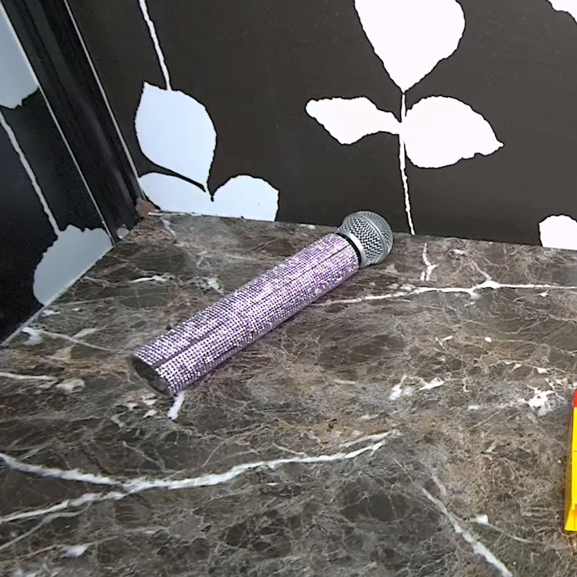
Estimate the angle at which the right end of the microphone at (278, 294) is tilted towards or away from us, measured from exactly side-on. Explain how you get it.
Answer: Ends: right (387, 224); left (145, 381)
Axis, left to right (right, down, forward): x=0.71, y=-0.52, z=0.47
Result: 28° away
